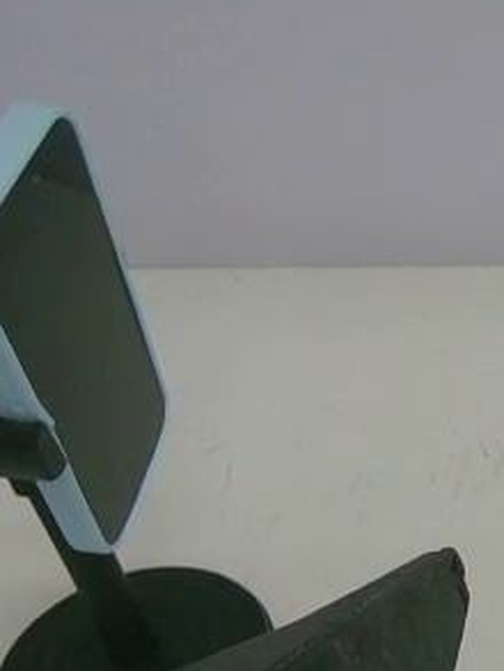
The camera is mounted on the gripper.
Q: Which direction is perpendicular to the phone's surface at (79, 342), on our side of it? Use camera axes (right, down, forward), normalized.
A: x=0.97, y=0.09, z=-0.24
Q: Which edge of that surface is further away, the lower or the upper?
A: the lower edge
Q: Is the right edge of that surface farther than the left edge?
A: yes
